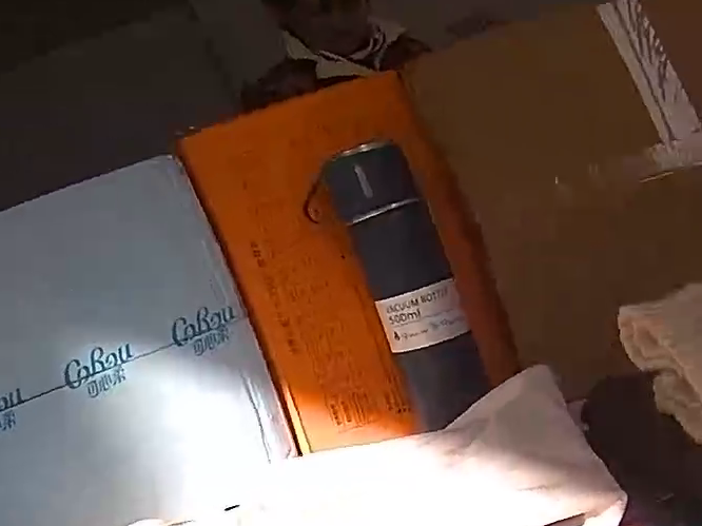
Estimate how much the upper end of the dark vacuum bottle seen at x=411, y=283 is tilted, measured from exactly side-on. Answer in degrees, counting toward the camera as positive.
3
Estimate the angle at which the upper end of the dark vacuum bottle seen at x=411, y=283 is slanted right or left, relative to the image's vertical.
left by 20°
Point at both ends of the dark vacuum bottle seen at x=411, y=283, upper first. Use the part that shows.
x=355, y=147 and x=455, y=423
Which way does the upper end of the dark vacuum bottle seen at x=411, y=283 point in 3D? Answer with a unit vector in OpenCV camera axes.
x=-0.34, y=-0.94, z=-0.01
